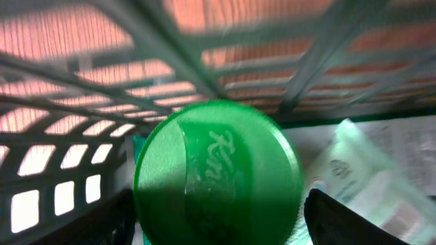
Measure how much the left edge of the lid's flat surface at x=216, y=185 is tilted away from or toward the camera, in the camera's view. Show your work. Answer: Normal (right, down, forward): (-0.12, -0.02, -0.99)
Result: away from the camera by 8 degrees
